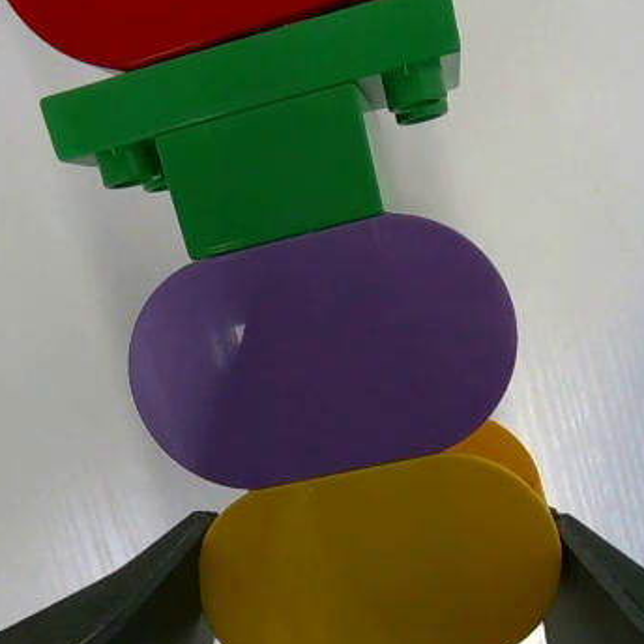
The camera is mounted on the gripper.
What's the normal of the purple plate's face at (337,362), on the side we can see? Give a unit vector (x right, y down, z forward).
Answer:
[-0.16, 0.12, -0.98]
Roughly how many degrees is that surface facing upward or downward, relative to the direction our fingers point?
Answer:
34 degrees up
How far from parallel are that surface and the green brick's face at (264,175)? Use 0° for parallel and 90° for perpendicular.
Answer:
1 degree
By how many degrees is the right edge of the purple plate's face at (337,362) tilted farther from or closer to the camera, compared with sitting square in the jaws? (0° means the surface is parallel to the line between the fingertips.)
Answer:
4 degrees closer
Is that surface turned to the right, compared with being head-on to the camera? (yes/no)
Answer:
no
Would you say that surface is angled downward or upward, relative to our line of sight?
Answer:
down
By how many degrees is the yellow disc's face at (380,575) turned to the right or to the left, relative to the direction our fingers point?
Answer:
5 degrees left
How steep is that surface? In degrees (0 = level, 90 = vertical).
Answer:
9 degrees
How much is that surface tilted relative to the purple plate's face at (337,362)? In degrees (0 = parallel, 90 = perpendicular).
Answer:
1 degree
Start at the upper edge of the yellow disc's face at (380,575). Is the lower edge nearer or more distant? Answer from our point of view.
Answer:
more distant
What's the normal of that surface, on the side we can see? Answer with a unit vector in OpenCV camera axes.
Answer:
[-0.15, 0.11, -0.98]
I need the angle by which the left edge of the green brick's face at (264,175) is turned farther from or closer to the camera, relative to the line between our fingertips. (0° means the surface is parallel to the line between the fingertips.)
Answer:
5 degrees farther
